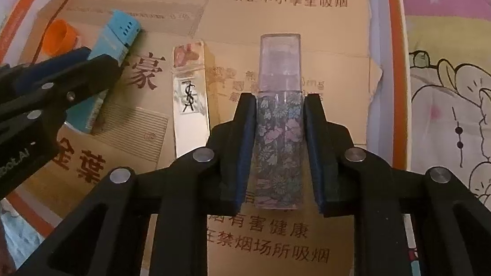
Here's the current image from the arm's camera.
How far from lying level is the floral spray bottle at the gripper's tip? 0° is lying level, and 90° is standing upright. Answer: 4 deg
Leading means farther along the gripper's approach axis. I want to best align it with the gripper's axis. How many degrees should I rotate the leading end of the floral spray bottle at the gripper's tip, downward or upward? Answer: turn it 45 deg down
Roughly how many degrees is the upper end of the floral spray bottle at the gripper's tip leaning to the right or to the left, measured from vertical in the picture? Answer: 0 deg
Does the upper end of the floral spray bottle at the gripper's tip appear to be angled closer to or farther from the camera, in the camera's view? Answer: farther
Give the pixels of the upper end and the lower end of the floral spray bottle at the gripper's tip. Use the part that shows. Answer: (x=280, y=33) and (x=279, y=210)
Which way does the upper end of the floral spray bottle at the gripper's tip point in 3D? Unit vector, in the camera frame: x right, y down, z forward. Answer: (0.04, -0.99, 0.13)
